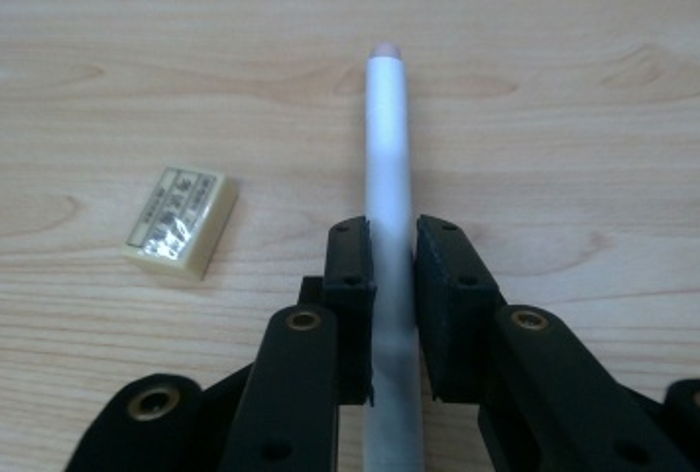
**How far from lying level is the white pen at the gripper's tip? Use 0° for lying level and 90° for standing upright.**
2°

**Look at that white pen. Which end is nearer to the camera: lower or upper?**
the lower end

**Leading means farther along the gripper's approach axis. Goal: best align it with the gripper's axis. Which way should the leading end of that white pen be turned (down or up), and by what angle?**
turn it 48° down

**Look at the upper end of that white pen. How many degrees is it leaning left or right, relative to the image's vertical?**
2° left

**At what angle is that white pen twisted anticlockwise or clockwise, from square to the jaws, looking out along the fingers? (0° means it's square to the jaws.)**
0°

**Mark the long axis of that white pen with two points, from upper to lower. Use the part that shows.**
(x=383, y=44) and (x=399, y=471)

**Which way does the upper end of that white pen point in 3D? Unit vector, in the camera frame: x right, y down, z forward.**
[0.01, -0.91, 0.40]

